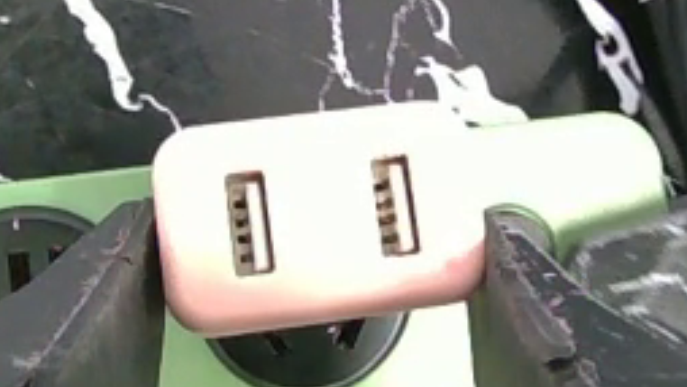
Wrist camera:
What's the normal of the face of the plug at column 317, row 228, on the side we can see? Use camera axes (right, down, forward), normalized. [0.04, 0.06, -1.00]
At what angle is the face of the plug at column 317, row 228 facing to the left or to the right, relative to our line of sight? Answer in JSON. {"direction": "right", "degrees": 1}
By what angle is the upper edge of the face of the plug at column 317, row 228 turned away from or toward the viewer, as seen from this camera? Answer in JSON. {"direction": "toward", "degrees": 5}
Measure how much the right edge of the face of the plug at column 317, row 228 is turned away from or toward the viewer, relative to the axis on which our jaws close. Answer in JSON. {"direction": "away", "degrees": 2}
